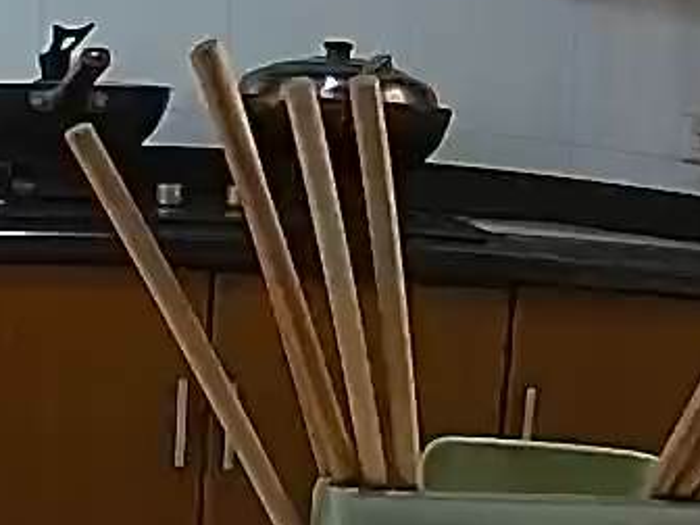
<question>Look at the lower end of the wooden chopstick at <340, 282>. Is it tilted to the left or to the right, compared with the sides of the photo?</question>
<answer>right</answer>
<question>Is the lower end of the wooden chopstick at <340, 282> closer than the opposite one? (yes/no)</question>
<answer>no</answer>
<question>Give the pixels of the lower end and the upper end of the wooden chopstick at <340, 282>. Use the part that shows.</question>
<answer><376, 487> and <298, 79></answer>
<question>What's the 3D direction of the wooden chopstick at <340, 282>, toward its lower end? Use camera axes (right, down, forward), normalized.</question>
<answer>x=0.15, y=0.85, z=0.50</answer>
